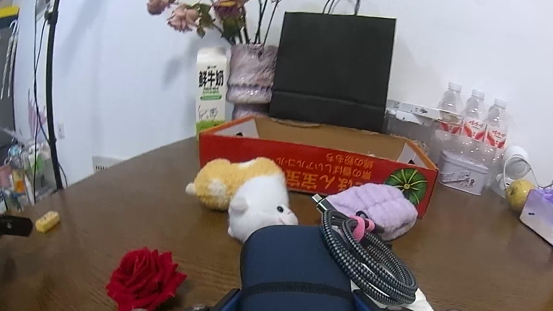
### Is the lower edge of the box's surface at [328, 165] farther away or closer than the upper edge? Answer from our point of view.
Farther away.

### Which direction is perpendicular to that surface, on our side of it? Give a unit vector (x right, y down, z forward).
x=-0.26, y=0.28, z=-0.92

